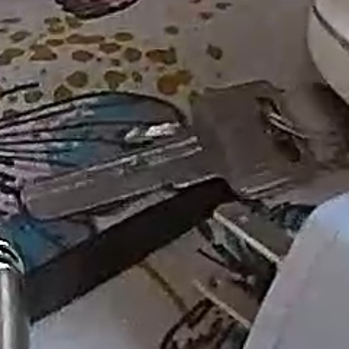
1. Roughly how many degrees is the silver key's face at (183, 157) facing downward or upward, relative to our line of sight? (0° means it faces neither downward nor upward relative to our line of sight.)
Up by 48°
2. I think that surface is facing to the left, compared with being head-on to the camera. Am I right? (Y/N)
N
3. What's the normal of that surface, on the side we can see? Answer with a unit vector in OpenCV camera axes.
(0.18, -0.72, -0.67)
